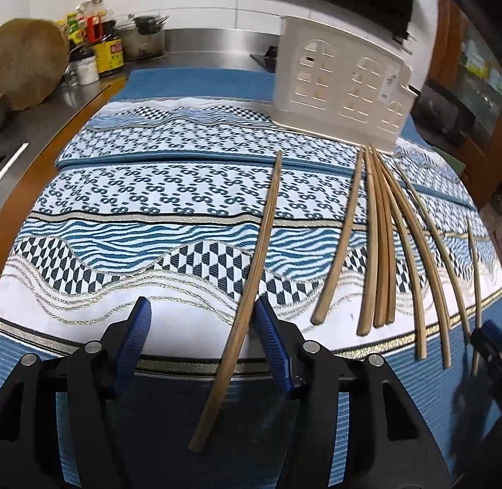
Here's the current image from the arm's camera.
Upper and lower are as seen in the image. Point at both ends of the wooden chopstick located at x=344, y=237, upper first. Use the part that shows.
x=359, y=147 and x=315, y=324
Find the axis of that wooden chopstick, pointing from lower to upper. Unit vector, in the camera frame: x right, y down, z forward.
(0.45, -0.71, 0.54)
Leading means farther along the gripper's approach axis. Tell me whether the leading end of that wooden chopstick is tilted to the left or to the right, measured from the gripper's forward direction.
right
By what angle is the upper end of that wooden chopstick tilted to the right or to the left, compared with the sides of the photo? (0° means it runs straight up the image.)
14° right
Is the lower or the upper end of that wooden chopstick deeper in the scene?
upper
